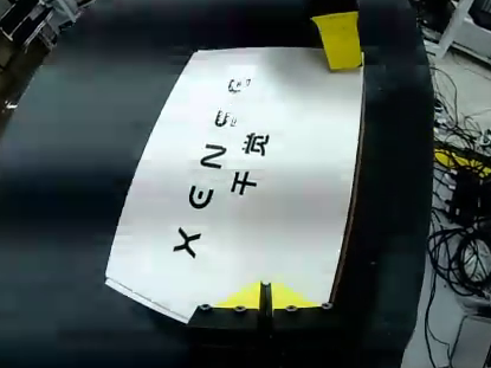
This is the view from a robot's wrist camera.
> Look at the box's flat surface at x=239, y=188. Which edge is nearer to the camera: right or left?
The right edge.
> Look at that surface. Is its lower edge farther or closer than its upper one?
Closer.
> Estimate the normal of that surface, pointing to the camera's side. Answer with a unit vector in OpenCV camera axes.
(-0.30, -0.29, -0.91)
